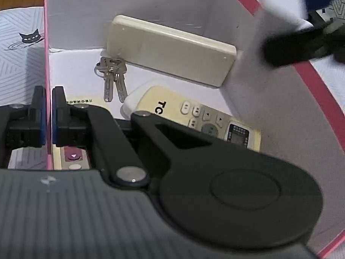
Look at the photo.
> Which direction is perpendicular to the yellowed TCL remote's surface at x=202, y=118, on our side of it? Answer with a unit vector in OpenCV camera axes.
x=0.32, y=-0.48, z=-0.81
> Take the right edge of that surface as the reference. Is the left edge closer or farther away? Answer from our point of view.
closer
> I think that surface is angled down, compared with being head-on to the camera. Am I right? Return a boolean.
false
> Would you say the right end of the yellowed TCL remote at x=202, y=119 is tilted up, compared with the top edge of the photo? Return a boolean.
false
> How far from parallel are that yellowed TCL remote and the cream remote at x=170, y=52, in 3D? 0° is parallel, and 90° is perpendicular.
8°
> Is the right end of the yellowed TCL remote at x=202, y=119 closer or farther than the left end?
farther
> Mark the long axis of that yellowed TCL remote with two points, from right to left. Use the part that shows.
x=262, y=143 and x=142, y=93
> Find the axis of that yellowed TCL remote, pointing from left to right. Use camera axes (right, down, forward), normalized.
x=0.91, y=0.41, z=0.10
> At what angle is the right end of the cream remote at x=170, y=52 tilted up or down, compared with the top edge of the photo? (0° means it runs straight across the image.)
down by 17°
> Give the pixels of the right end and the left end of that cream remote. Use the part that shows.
x=232, y=71 and x=108, y=34
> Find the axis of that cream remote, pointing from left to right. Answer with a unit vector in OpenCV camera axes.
x=0.94, y=0.30, z=0.18
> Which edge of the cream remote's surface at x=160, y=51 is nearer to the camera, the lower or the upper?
the upper edge
